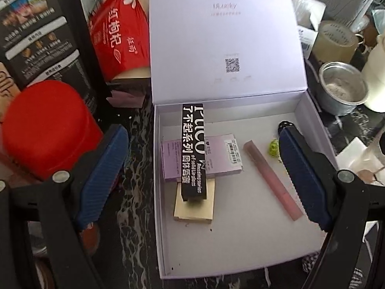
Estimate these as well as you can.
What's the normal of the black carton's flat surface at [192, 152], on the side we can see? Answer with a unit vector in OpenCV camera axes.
(0.01, -0.46, -0.89)
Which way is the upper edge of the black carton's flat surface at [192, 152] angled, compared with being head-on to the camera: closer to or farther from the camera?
Farther.
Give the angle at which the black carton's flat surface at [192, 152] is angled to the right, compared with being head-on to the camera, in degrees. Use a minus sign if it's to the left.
1
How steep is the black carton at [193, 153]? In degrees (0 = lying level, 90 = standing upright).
1°.
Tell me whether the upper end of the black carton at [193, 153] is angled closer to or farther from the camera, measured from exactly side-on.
Farther.
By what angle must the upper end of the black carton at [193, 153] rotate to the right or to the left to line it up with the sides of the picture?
0°.
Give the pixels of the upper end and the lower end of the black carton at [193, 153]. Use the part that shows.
[193, 103] and [194, 203]
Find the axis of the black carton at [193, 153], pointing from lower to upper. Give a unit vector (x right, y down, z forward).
(0.00, -0.89, 0.46)
